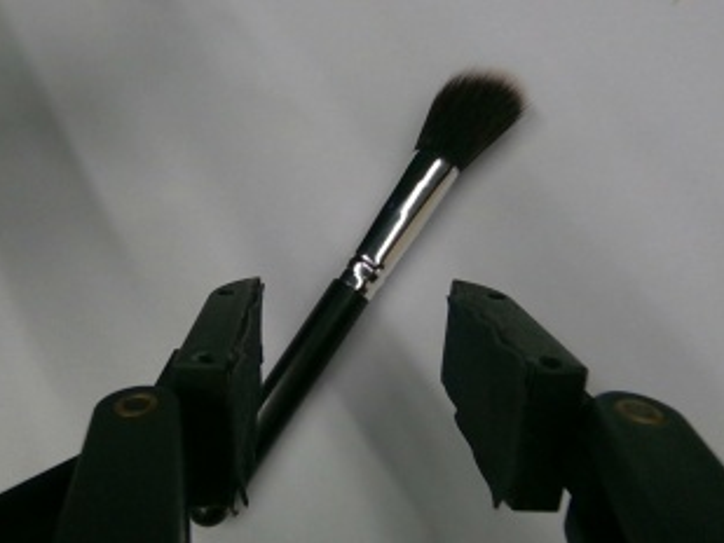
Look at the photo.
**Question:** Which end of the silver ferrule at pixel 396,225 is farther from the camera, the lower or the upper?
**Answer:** Upper.

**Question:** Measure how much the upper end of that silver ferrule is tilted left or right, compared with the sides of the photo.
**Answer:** Right by 33 deg.

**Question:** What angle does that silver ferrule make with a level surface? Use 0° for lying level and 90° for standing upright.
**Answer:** 2 deg.

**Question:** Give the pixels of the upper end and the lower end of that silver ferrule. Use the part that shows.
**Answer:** 441,157 and 354,290

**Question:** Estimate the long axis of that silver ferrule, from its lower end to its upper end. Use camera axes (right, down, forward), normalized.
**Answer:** (0.54, -0.82, 0.18)

